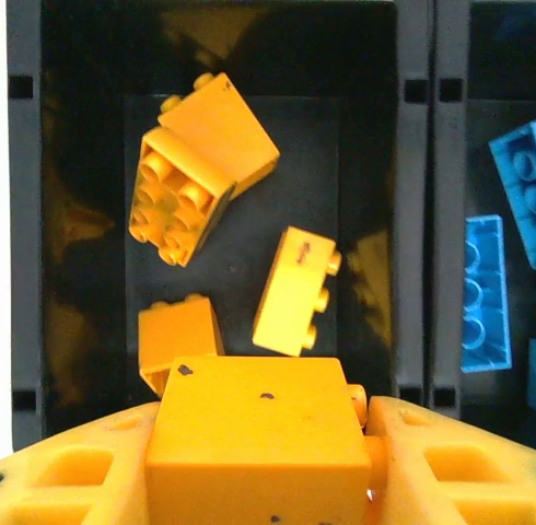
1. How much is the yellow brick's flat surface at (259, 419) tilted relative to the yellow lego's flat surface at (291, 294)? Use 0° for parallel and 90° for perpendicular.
68 degrees
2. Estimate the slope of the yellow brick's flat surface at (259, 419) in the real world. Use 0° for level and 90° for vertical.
69 degrees
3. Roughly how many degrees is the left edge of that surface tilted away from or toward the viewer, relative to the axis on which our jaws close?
3 degrees toward
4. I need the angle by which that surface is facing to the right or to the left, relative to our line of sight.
3 degrees right
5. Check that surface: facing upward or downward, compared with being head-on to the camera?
up
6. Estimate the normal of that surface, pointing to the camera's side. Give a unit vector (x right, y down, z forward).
x=0.05, y=-0.92, z=-0.40
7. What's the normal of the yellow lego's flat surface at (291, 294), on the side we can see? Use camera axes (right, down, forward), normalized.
x=0.04, y=0.03, z=-1.00
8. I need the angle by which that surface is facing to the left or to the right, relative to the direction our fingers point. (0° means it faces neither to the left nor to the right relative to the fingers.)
2 degrees right
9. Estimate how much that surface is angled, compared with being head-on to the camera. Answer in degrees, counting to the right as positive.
5
